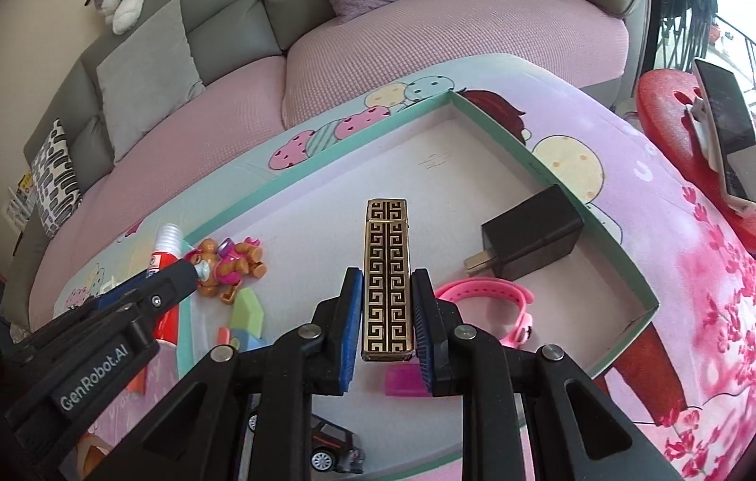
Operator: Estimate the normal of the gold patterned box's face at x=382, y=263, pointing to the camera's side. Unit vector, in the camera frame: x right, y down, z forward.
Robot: x=-0.04, y=-0.64, z=-0.76
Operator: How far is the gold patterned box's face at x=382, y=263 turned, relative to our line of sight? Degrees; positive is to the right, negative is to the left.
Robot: -2
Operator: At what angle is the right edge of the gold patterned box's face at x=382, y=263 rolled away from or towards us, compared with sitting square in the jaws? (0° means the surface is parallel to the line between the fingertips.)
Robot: 2 degrees towards us
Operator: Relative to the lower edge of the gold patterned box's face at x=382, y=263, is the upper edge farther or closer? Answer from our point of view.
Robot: farther
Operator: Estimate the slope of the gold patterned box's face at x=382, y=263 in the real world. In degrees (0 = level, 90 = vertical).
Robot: 19 degrees
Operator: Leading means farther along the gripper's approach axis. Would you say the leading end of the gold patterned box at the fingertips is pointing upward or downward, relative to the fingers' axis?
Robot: upward
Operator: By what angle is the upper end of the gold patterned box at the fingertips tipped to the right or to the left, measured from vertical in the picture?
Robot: 0 degrees
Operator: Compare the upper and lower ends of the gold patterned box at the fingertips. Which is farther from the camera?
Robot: the upper end
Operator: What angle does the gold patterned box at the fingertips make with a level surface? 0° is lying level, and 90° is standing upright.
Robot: 10 degrees
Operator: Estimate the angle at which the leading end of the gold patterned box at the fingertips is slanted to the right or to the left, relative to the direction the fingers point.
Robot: 1 degree to the right
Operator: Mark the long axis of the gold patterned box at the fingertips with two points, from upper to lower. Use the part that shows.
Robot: x=386, y=198 and x=386, y=361
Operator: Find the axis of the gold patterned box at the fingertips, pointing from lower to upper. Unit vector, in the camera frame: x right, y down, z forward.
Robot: x=0.02, y=-0.77, z=0.64
